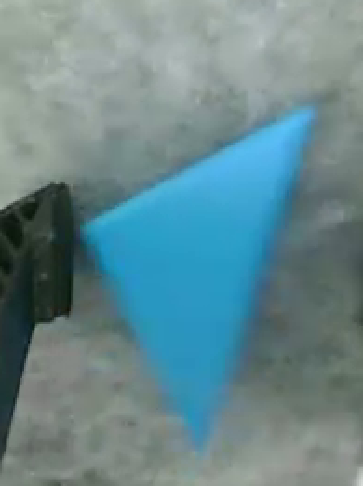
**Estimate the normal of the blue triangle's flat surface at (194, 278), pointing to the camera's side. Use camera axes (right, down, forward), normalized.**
[-0.05, 0.33, -0.94]

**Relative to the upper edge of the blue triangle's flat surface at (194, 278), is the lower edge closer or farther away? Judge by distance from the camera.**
farther away

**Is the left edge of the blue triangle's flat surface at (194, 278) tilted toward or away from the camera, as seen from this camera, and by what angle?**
2° away from the camera

